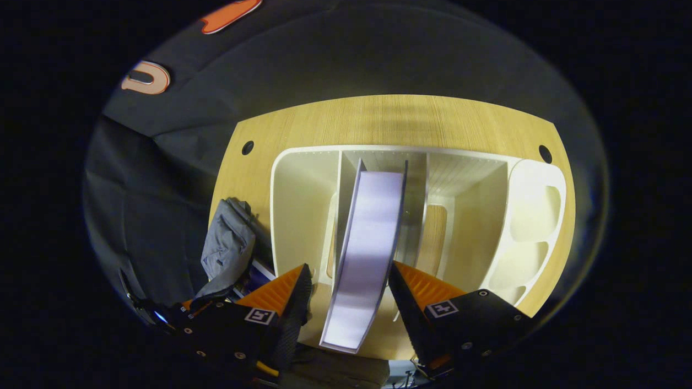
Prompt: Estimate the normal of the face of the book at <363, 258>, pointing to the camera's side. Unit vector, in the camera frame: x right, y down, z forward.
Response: x=-0.24, y=-0.21, z=-0.95

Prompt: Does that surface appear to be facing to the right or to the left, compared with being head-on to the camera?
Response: left

